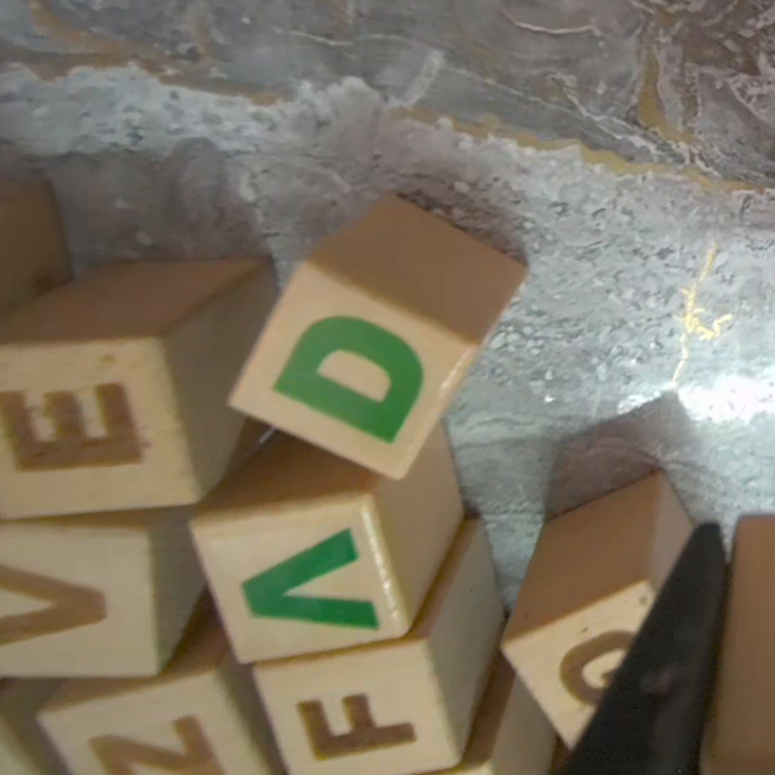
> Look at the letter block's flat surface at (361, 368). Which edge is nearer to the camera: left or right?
Right.
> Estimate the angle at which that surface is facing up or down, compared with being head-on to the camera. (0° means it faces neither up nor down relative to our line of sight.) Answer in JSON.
{"direction": "down", "degrees": 32}
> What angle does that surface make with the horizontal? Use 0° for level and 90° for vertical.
0 deg.
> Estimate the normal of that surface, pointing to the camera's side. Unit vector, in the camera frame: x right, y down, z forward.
[-0.37, 0.51, -0.78]
